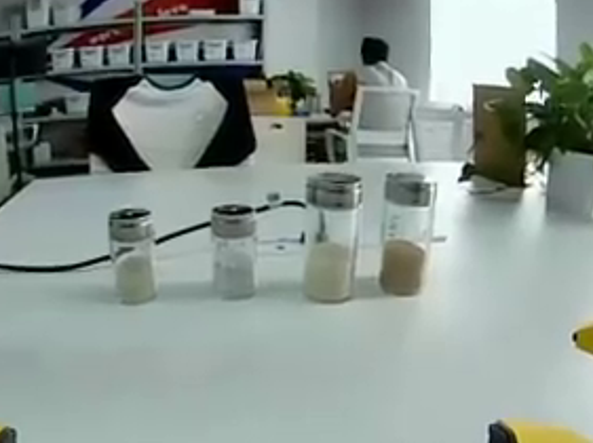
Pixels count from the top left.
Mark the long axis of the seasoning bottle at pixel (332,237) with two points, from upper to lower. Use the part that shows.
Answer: (338,173) and (326,301)
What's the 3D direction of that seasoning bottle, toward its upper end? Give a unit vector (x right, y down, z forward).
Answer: (0.06, -0.96, -0.28)
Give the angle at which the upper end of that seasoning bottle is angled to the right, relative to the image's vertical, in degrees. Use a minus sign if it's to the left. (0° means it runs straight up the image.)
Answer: 5
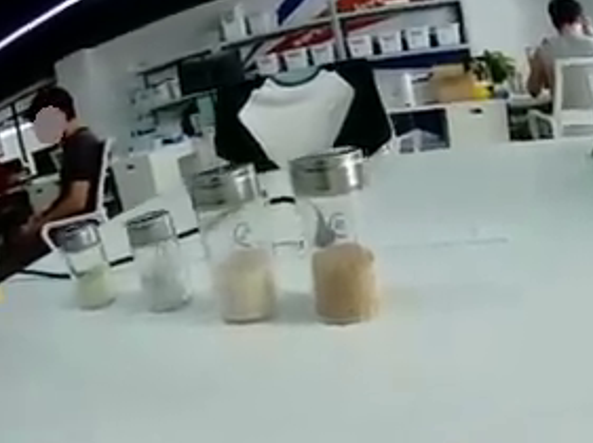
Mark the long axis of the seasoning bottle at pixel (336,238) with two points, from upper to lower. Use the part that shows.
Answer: (319,153) and (351,323)
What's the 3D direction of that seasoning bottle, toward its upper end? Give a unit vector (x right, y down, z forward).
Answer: (-0.21, -0.95, -0.23)
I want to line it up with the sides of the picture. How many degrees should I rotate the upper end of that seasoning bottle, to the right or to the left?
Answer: Turn it to the right by 11°.
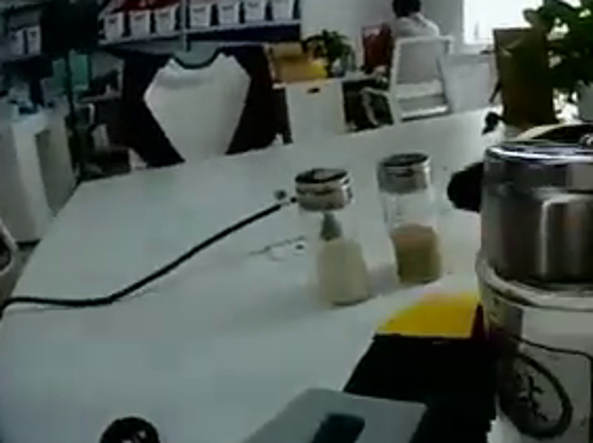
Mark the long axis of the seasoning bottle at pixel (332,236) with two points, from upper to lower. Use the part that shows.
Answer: (319,168) and (348,303)
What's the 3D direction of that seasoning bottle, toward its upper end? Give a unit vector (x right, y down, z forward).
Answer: (-0.18, -0.92, -0.34)
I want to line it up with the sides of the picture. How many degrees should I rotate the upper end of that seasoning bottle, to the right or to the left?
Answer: Turn it to the right by 12°.
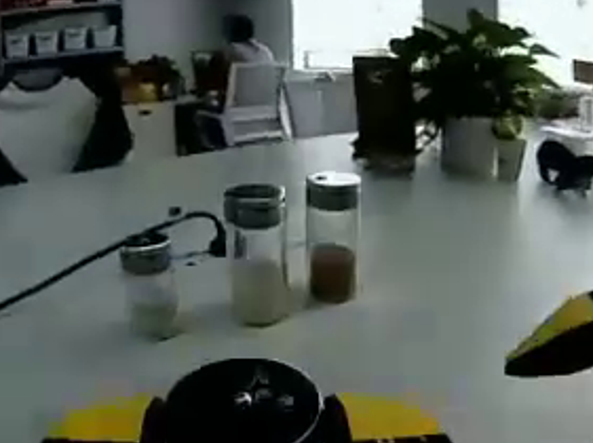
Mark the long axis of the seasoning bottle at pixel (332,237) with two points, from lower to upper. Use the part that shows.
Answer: (332,302) and (331,171)
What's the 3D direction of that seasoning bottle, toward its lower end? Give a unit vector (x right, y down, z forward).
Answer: (0.04, 0.94, 0.33)
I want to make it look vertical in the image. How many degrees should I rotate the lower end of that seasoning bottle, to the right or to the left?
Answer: 0°.
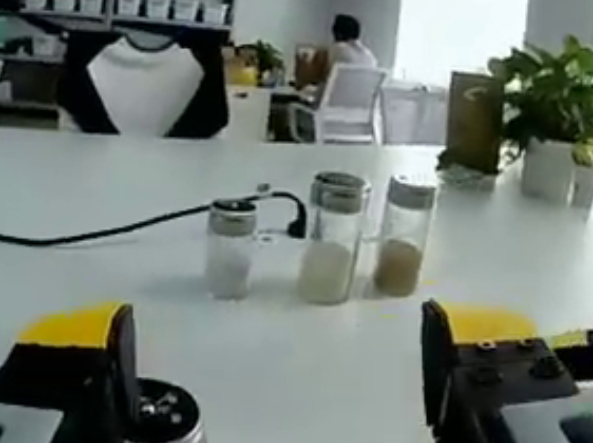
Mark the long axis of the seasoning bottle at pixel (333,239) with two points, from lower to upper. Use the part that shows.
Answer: (322,304) and (343,173)
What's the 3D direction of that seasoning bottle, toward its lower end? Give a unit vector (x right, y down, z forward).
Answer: (-0.11, 0.93, 0.35)
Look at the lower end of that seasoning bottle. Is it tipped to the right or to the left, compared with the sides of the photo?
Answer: To the left.
